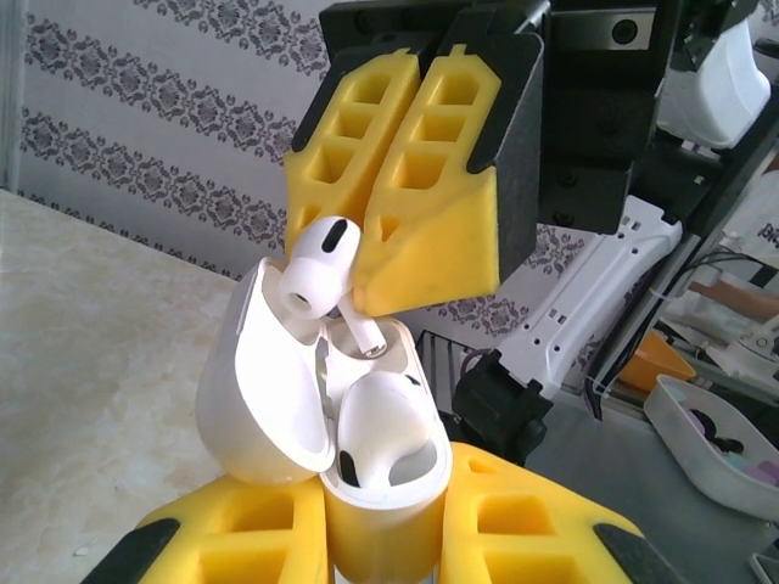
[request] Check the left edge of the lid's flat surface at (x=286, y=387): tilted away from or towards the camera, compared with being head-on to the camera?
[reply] towards the camera
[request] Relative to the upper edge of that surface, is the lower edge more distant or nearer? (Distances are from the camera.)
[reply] nearer
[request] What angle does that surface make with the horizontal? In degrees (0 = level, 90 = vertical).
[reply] 31°
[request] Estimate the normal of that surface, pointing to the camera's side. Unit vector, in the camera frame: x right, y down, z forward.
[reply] [0.78, -0.61, -0.16]
